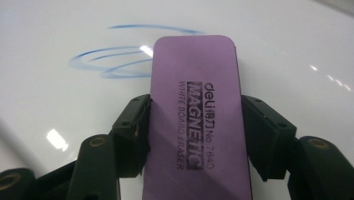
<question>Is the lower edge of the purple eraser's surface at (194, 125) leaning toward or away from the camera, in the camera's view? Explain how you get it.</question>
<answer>Normal (right, down, forward): [-0.05, -0.30, -0.95]
Result: toward</answer>
